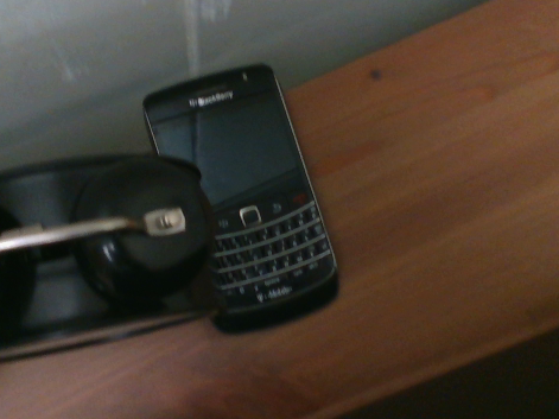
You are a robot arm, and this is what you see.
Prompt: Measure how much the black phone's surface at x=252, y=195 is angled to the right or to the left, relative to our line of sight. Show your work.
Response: Normal (right, down, forward): (0.12, -0.08, -0.99)
Result: 5 deg to the right

